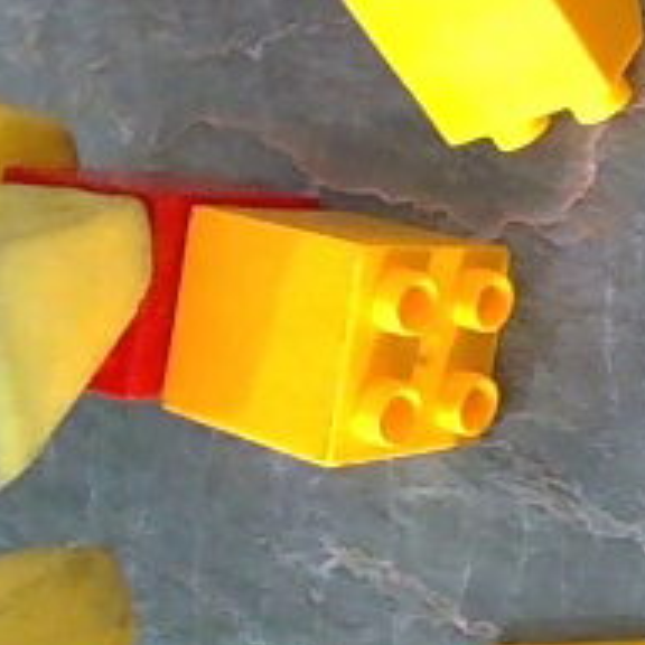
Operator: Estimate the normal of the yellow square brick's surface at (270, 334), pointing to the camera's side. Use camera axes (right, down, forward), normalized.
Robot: [-0.74, 0.01, -0.68]
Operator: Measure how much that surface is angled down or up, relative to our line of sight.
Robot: Down by 1 degree
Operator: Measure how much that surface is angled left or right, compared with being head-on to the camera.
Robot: Left by 49 degrees
